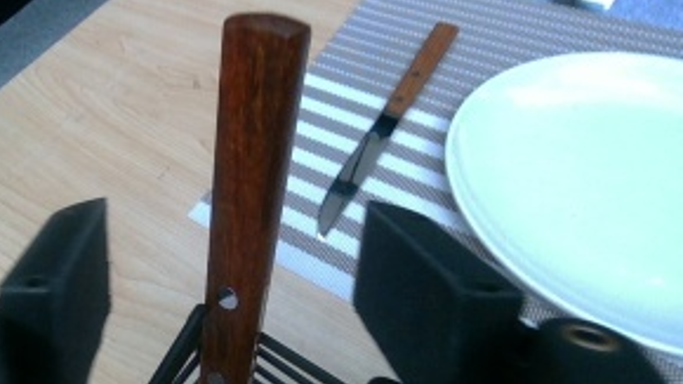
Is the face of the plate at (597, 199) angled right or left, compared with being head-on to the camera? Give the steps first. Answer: Normal (right, down, forward): x=0.14, y=-0.61, z=-0.78
Result: right
